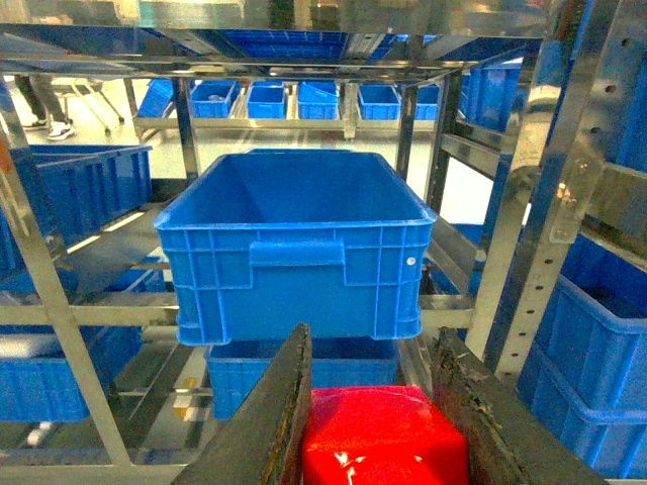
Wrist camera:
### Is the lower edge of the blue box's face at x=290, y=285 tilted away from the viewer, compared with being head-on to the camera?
Yep.

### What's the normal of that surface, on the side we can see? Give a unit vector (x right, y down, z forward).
x=0.05, y=0.41, z=-0.91

